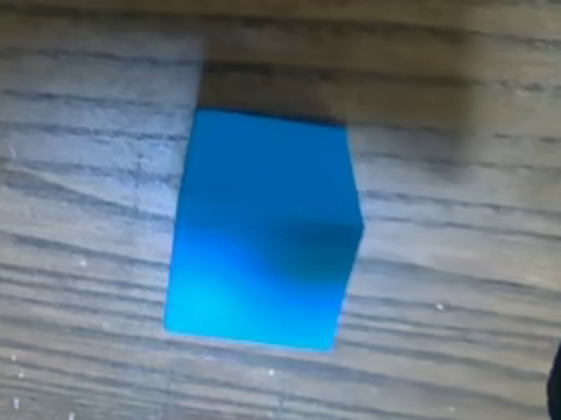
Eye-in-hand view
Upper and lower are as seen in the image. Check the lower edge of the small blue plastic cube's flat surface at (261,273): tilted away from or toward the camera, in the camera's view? away from the camera
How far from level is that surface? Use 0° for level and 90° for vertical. 3°
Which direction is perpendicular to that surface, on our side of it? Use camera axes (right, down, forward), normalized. [0.03, 0.53, -0.85]
